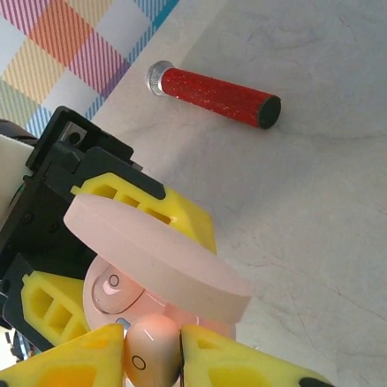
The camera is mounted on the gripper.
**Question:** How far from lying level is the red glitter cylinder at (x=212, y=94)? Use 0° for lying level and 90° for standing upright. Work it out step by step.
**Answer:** Ends: left (x=147, y=72); right (x=278, y=116)
Axis, right to left (right, down, forward): (-0.64, -0.43, 0.63)
Up: (-0.54, -0.39, -0.75)
Result: 2 deg

